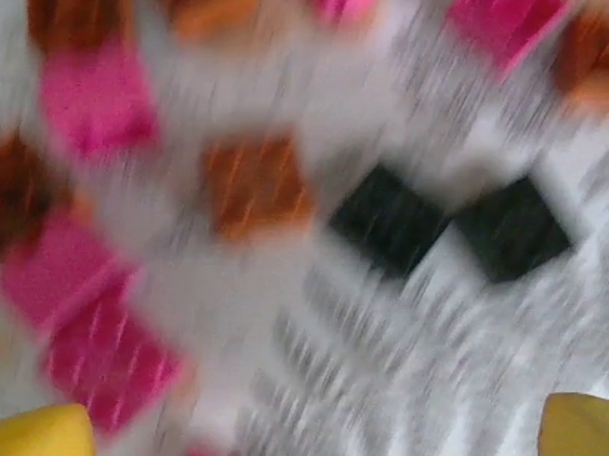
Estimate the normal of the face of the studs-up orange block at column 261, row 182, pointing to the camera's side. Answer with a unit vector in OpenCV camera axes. [0.05, -0.16, -0.99]
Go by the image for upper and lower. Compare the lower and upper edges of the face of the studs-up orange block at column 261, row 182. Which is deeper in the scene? upper
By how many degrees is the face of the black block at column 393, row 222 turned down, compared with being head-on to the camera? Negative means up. -14
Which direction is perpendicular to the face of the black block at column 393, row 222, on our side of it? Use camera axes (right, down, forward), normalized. [0.08, -0.22, -0.97]
